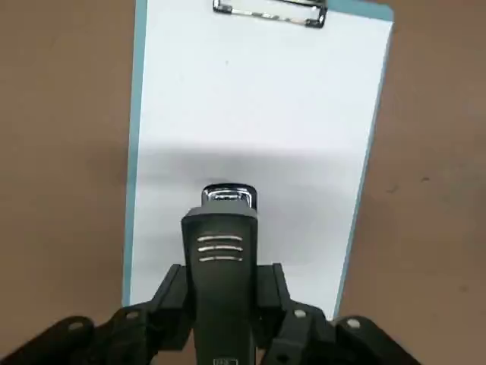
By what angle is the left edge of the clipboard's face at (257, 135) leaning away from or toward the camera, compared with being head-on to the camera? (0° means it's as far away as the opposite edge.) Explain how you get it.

Normal (right, down, forward): [0.07, 0.19, -0.98]
Result: 7° toward the camera

